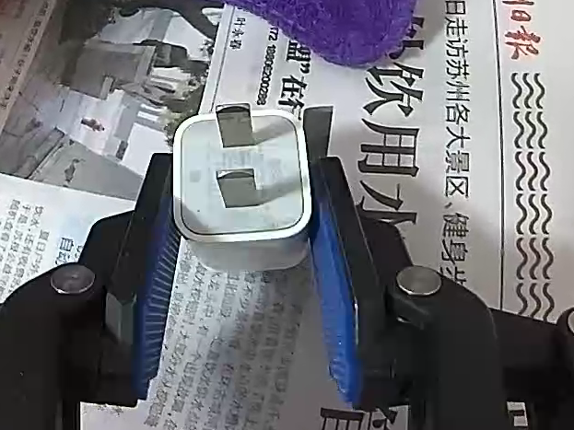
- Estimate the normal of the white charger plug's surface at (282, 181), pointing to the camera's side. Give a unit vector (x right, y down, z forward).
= [0.00, -0.18, -0.98]
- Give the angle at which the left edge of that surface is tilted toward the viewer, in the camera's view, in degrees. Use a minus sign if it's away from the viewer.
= -1
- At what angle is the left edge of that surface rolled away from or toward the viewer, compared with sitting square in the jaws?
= 4° away
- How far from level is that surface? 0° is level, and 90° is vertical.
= 8°
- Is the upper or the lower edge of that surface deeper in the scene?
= Upper
